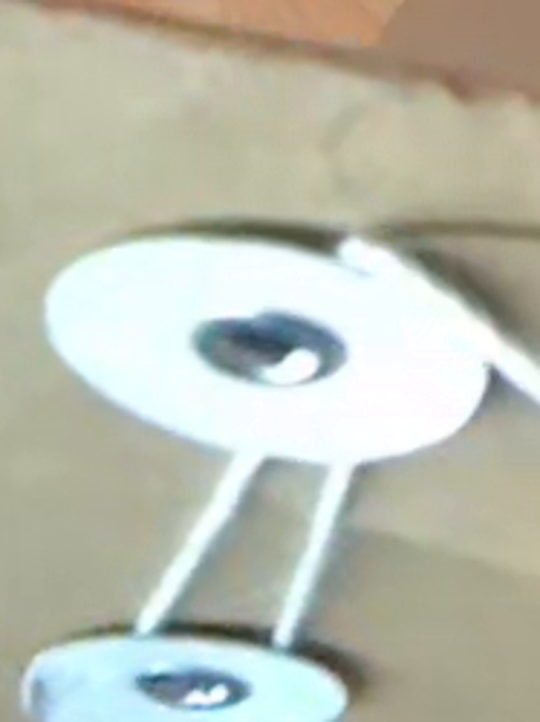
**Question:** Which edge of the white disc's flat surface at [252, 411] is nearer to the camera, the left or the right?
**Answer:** right

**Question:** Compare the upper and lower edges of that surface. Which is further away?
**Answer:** lower

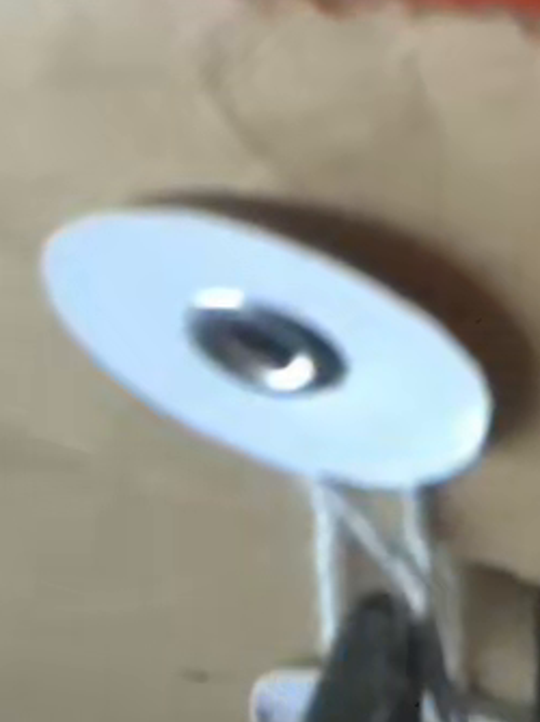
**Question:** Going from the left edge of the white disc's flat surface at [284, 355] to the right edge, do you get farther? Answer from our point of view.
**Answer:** nope

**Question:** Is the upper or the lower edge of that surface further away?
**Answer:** lower

